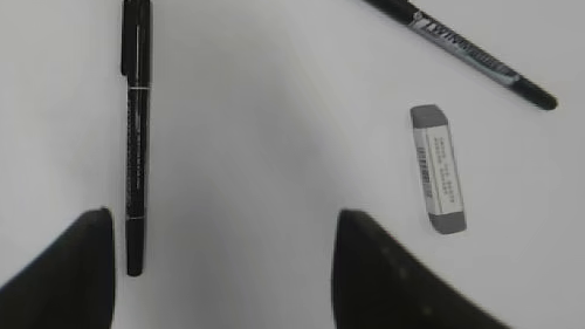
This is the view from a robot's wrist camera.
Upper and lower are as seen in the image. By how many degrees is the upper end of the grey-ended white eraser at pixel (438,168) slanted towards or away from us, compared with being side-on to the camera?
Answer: 8° towards.
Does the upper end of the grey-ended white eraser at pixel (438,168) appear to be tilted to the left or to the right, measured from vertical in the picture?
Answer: Left.
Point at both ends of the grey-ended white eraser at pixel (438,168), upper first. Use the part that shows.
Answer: (426,105) and (451,233)
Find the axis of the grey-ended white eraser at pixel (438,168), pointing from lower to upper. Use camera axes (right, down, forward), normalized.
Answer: x=-0.17, y=-0.98, z=-0.09
